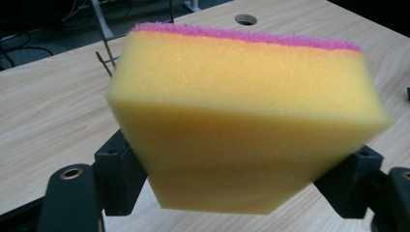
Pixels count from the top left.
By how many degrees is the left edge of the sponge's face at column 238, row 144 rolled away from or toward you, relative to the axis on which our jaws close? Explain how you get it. Normal (right, down, forward): (-0.05, 0.80, -0.60)
Line between the fingertips: (1.00, 0.00, 0.00)
Result: 3° away
